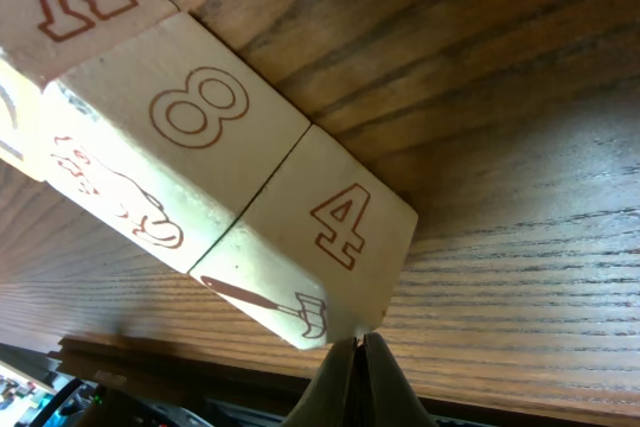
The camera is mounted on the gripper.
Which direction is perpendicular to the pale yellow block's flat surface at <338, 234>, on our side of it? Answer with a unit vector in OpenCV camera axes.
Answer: (0.45, -0.25, -0.85)
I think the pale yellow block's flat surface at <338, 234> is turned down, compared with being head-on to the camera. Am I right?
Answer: nope
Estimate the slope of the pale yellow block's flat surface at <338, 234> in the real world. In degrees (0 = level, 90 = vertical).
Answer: 80 degrees
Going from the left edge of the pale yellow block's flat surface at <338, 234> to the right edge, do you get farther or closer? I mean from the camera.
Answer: farther
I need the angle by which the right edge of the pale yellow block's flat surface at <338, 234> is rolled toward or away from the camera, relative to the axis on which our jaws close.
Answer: away by 33 degrees
